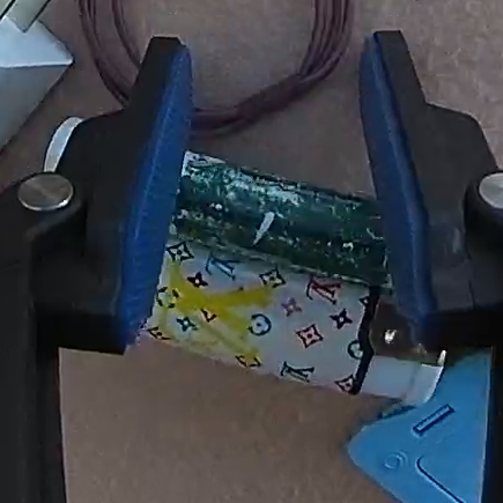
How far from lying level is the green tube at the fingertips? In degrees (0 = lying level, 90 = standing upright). 3 degrees.
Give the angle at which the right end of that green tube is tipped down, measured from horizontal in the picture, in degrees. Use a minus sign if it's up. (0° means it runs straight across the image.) 16
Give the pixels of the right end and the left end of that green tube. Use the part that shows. (397, 253) and (174, 188)
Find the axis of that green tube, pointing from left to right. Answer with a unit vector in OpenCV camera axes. x=0.95, y=0.31, z=-0.01
